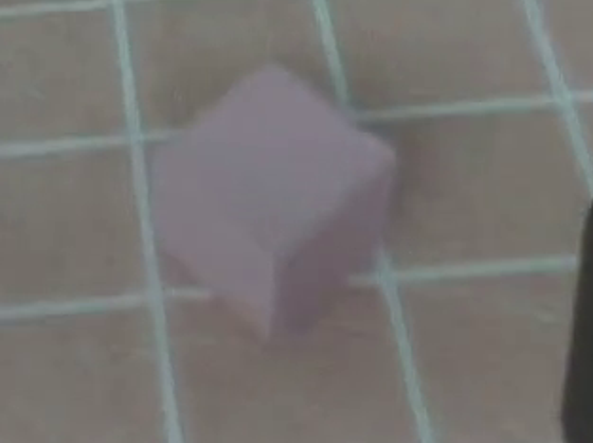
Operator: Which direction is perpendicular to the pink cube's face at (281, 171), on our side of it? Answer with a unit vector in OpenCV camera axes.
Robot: [0.06, -0.50, -0.86]
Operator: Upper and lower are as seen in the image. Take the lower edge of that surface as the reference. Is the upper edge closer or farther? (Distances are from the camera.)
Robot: Farther.
